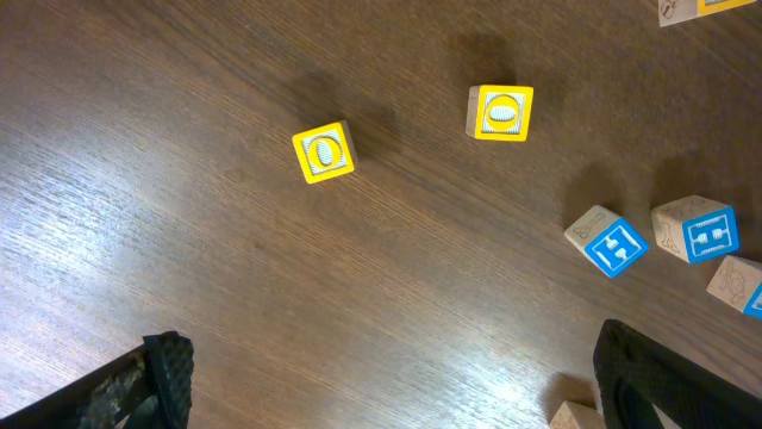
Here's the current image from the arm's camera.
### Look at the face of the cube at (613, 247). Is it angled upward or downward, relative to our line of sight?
Downward

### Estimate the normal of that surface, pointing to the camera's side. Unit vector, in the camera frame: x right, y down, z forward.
[-0.06, 0.27, -0.96]

